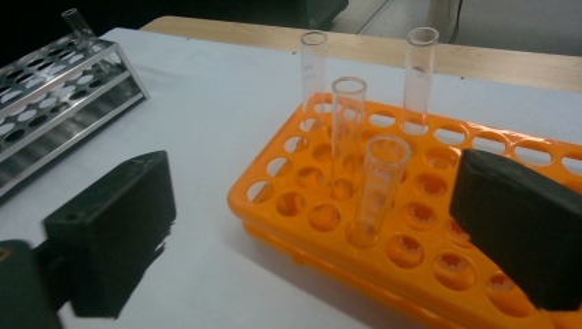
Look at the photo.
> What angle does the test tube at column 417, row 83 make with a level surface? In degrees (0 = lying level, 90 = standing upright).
80 degrees
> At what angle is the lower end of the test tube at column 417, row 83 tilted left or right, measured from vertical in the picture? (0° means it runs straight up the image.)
Left by 5 degrees
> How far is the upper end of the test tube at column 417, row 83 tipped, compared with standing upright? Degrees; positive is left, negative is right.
4
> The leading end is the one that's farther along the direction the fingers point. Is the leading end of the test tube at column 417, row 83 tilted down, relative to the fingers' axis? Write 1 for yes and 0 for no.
1
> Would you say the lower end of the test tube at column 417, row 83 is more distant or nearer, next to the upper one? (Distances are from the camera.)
More distant
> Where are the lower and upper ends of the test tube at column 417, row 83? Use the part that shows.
column 412, row 134 and column 422, row 27
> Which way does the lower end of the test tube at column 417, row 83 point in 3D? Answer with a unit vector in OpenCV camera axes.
x=0.27, y=0.53, z=0.80
